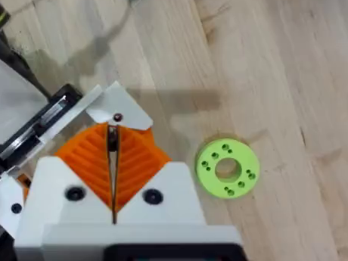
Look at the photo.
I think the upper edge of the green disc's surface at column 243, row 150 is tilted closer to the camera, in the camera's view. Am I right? yes
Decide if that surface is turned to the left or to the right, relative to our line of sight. right
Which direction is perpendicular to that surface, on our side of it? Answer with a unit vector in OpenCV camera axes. [0.09, 0.16, -0.98]
